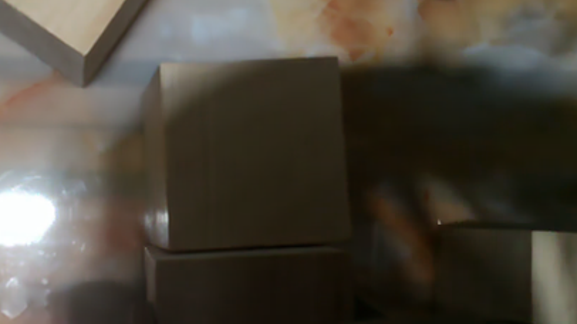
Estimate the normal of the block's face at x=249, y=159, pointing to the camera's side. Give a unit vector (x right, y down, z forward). [0.31, -0.08, -0.95]
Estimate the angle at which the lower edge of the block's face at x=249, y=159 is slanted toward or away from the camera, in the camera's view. 5 degrees toward
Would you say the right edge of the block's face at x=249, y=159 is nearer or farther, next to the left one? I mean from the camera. farther
